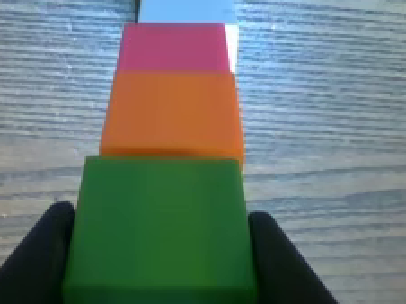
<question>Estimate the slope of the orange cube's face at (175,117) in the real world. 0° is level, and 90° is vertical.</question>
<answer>88°</answer>
